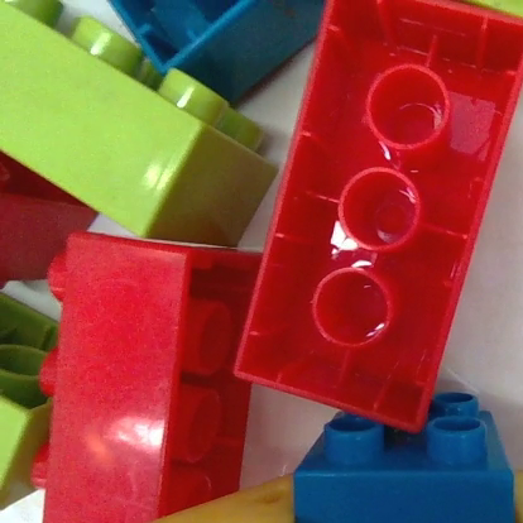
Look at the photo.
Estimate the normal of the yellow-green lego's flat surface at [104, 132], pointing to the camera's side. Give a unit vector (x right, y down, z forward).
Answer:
(-0.26, -0.01, -0.97)
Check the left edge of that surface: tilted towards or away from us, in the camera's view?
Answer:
away
